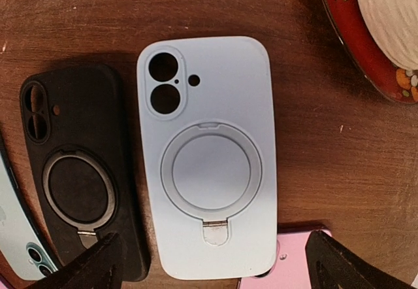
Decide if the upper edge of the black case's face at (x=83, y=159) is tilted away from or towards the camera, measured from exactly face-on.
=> Towards the camera
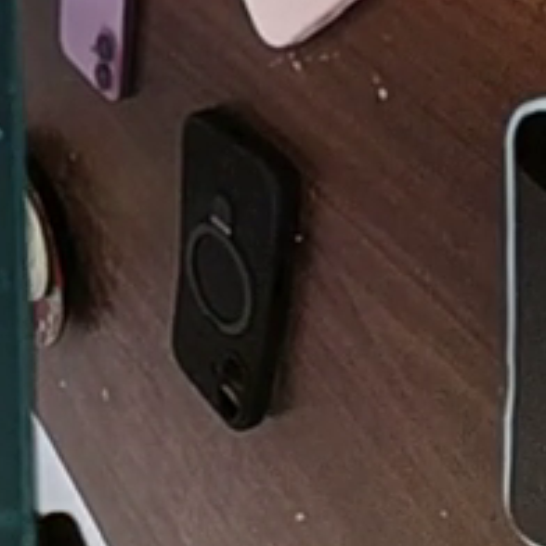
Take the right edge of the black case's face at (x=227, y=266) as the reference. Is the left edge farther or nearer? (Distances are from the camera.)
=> Farther
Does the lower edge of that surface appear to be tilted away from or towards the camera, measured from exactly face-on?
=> Away from the camera
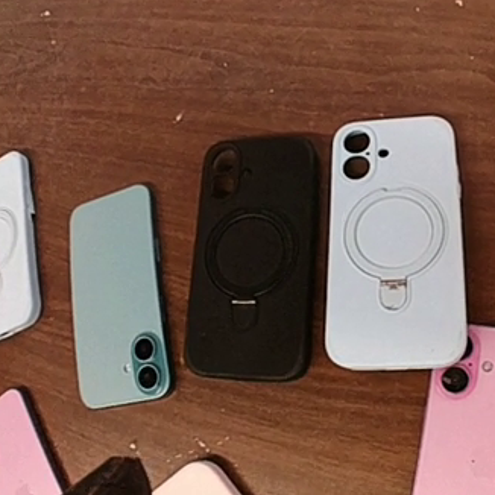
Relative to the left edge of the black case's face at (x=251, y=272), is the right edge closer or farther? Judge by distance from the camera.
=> Closer
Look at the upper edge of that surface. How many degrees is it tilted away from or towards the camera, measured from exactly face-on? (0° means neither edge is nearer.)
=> 15 deg away from the camera
